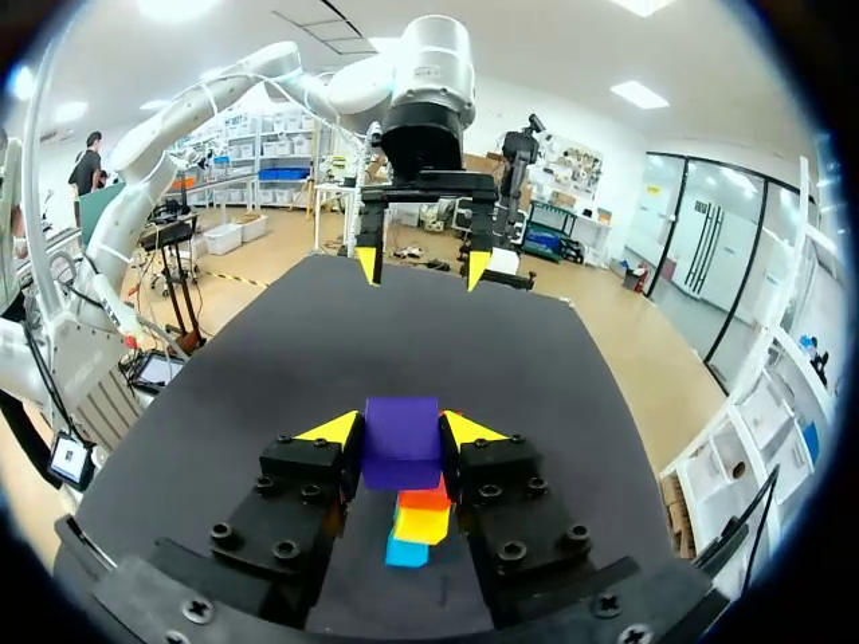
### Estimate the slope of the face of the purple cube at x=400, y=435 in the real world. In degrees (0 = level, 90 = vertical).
9 deg

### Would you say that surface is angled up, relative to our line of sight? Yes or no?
yes

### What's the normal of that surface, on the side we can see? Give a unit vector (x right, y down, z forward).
x=0.06, y=-0.77, z=-0.64

